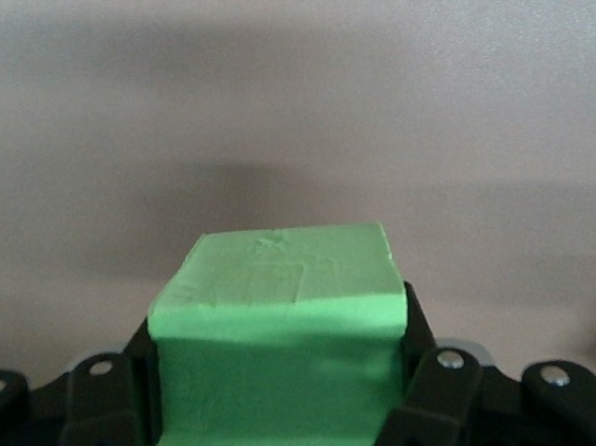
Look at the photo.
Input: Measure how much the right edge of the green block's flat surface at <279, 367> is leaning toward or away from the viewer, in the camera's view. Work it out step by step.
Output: Normal (right, down, forward): [-0.05, 0.24, -0.97]
Result: 5 deg toward
